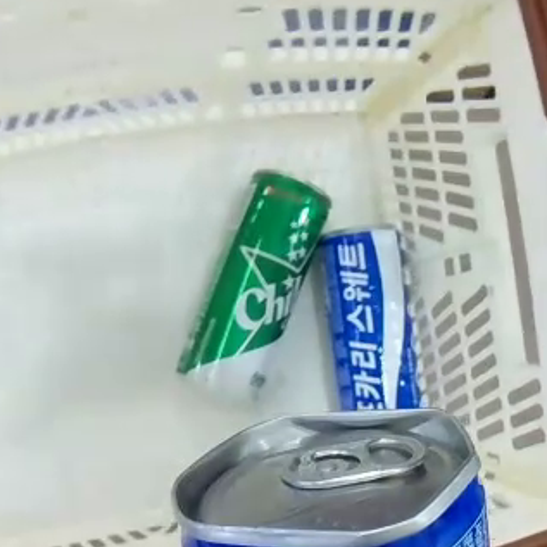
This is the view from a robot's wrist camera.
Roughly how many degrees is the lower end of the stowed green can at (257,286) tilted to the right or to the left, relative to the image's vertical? Left by 24 deg.
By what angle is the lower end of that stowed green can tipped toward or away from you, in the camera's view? Toward by 3 deg.
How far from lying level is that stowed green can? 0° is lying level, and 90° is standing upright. 6 deg.
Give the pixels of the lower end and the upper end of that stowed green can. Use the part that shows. (213,390) and (304,183)
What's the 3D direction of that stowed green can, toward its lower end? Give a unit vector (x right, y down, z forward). [-0.40, 0.91, -0.08]
